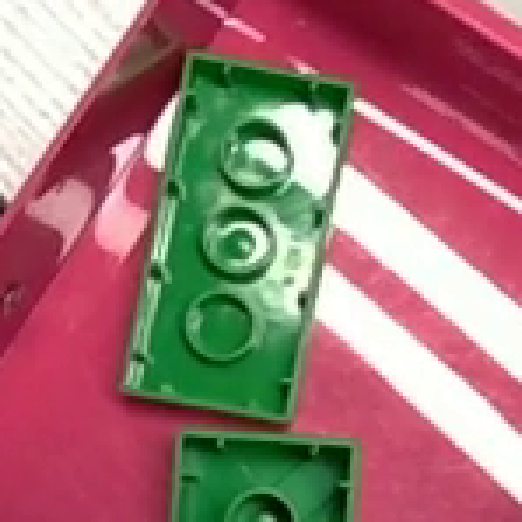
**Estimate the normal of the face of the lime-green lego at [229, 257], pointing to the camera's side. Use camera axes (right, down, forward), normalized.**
x=0.09, y=-0.08, z=-0.99

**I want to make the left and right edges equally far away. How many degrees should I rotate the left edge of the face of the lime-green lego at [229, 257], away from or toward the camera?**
Turn it 4° away from the camera

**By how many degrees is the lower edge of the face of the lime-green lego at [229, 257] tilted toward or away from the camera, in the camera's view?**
5° toward

